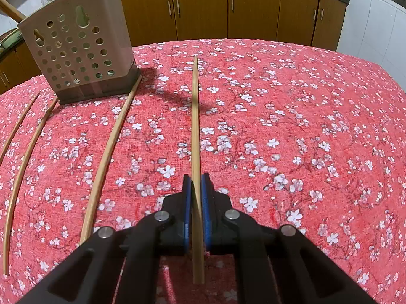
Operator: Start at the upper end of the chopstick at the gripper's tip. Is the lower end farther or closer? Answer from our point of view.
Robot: Closer
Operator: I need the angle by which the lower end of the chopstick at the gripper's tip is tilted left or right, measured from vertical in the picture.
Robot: 1 deg right
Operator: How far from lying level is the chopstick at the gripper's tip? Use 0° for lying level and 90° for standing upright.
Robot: 1 deg
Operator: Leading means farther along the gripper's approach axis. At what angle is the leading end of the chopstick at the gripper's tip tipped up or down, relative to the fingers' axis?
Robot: 34 deg up
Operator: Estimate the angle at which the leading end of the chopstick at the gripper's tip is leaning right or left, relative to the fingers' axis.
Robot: 1 deg left
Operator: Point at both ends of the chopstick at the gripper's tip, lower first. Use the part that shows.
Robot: (198, 284) and (194, 56)
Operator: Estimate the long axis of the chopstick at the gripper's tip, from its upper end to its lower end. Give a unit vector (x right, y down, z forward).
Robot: x=0.04, y=0.81, z=-0.59
